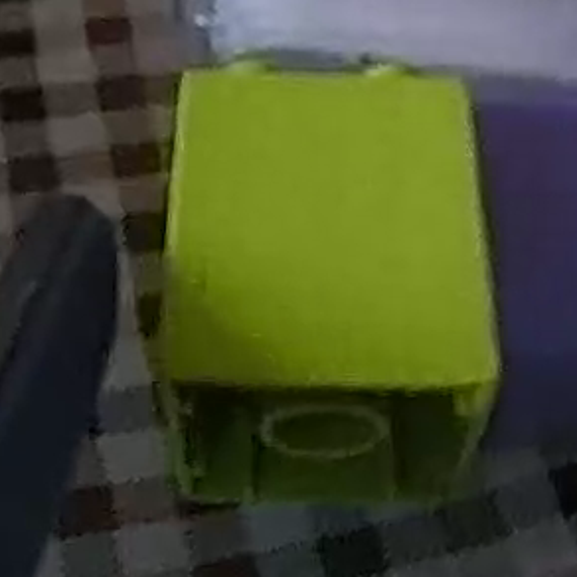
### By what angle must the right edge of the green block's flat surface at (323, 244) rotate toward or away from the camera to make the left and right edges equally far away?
turn it 1° toward the camera

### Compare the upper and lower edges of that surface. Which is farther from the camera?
upper

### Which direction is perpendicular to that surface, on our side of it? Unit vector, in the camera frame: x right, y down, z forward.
(0.00, -0.51, -0.86)

